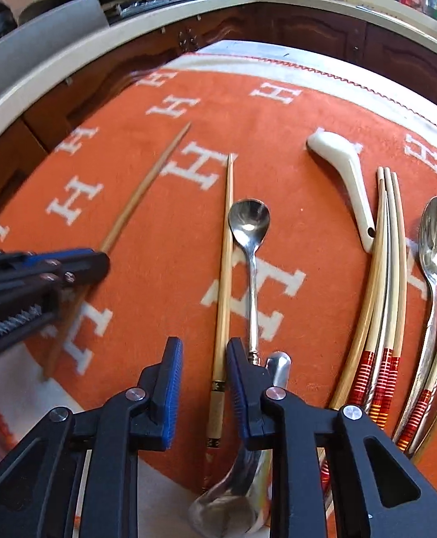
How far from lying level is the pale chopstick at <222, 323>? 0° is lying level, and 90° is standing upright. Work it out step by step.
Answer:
Ends: upper <229, 154>; lower <208, 490>
Axis, lower to upper (right, down, forward): (0.06, -0.92, 0.39)
Up: (-0.10, -0.40, -0.91)
Result: 1 deg
